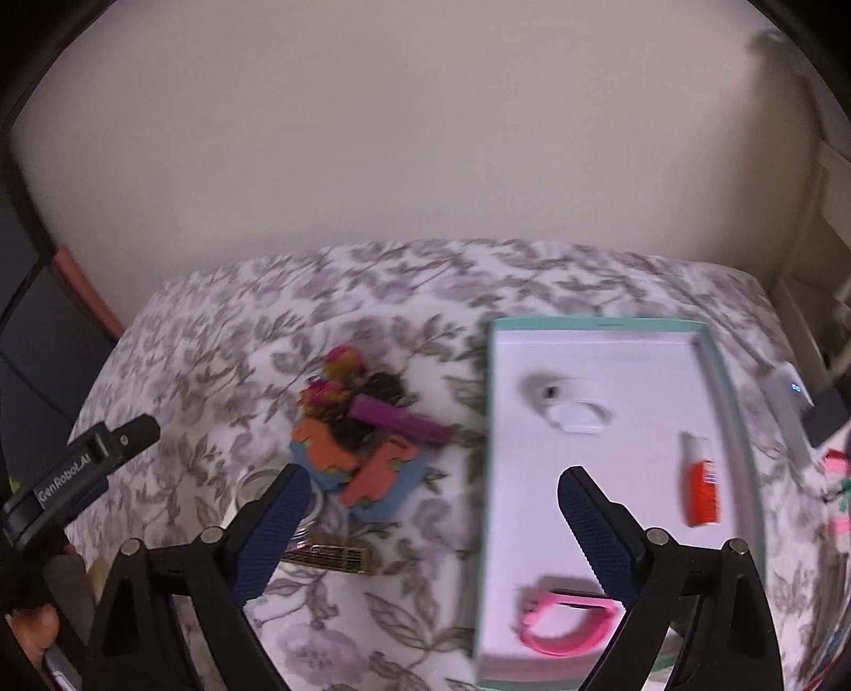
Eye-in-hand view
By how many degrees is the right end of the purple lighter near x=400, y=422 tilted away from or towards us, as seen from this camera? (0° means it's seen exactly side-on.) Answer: 1° towards us
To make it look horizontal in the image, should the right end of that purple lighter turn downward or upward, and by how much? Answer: turn it 21° upward
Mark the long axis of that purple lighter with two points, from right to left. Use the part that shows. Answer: x=449, y=440 and x=352, y=403
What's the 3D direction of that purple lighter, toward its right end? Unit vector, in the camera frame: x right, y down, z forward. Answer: x=0.94, y=0.35, z=-0.03
